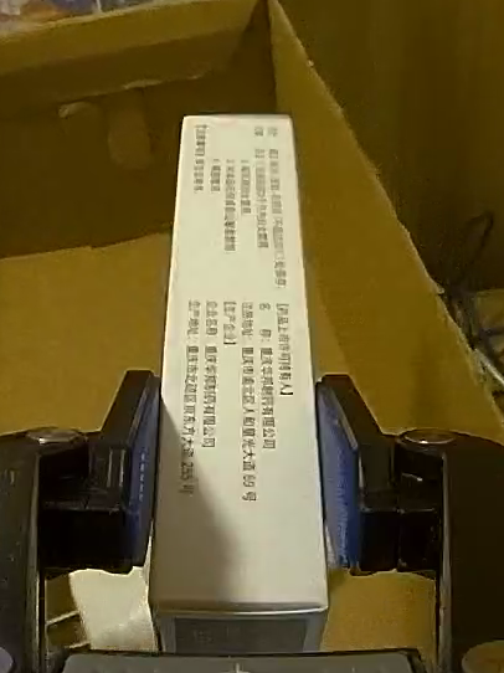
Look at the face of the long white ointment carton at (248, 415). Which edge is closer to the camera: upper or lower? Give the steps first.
Normal (right, down, forward): (-0.01, -0.73, -0.69)
Result: Lower.
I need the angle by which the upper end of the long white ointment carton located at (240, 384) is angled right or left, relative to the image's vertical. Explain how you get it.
Ends: upper (240, 114); lower (240, 652)
Result: 0°.
